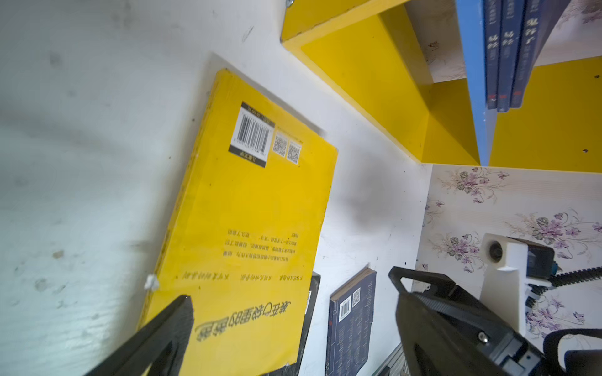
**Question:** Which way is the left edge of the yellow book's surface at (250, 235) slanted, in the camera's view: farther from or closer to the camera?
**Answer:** Closer

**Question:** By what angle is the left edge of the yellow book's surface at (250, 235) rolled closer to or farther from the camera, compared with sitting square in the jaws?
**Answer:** Closer by 42°

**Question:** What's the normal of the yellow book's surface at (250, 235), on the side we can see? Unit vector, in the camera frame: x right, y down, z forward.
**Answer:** [0.70, 0.04, -0.72]

